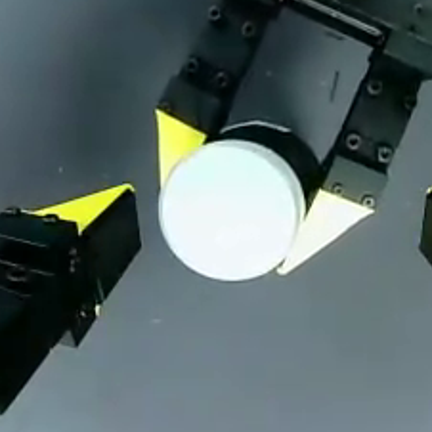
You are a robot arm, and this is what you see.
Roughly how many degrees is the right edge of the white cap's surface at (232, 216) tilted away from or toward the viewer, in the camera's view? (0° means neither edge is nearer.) toward the viewer by 8 deg
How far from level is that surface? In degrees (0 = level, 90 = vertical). 3 deg
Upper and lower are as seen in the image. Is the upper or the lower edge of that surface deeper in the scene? the lower edge
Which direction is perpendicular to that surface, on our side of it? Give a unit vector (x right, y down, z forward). (-0.18, 0.15, -0.97)
